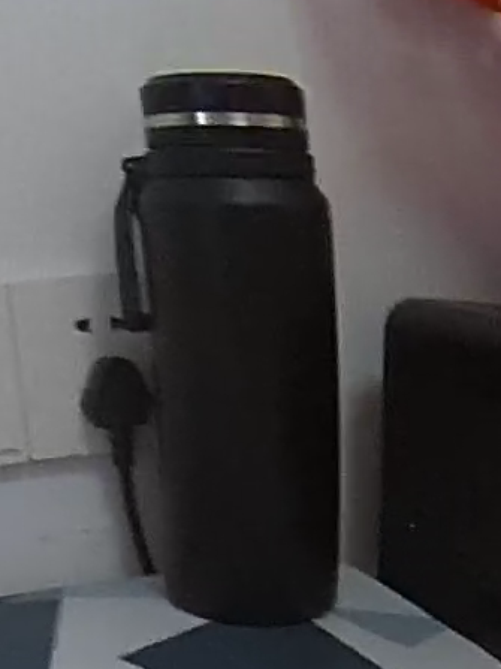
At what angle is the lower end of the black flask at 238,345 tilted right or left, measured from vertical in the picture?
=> 6 deg right
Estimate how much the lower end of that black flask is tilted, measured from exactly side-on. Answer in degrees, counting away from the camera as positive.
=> 7
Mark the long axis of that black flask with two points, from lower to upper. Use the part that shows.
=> 258,624 and 200,73
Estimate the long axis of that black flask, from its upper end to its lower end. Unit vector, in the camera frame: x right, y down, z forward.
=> [0.05, 0.99, 0.11]
